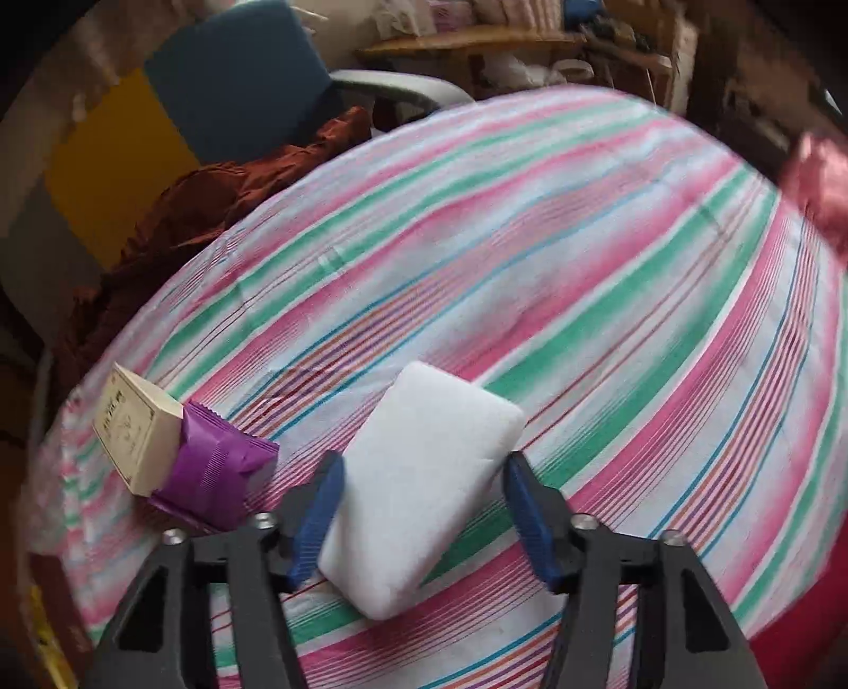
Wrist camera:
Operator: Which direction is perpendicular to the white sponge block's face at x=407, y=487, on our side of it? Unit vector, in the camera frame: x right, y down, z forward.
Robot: [-0.28, -0.47, -0.84]
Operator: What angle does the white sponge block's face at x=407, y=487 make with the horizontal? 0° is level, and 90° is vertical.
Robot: 5°
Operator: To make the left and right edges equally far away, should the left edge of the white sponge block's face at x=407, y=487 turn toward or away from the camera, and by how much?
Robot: turn it toward the camera by 19°
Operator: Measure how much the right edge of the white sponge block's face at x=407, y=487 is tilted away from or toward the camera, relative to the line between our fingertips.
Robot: toward the camera by 17°
